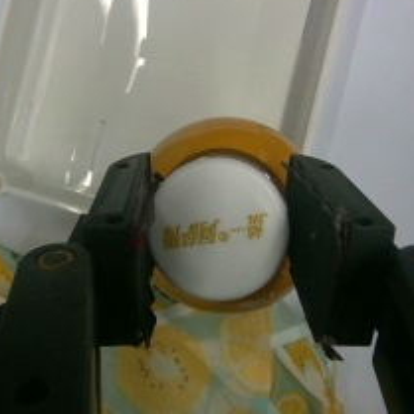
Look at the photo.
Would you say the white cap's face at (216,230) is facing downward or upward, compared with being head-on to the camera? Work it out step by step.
Normal (right, down, forward): [-0.01, 0.12, -0.99]
Result: Down
